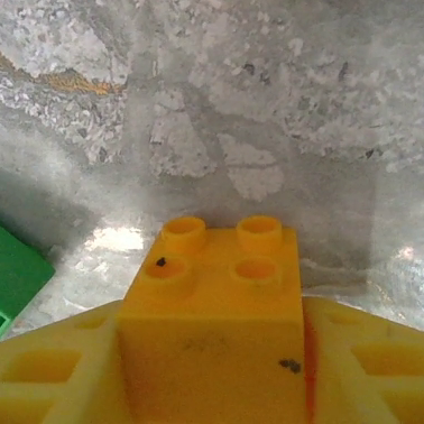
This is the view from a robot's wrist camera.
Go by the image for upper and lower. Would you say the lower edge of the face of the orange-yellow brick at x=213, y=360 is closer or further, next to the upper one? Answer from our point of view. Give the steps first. Normal (right, down, forward): (-0.11, 0.41, -0.90)
Result: Further
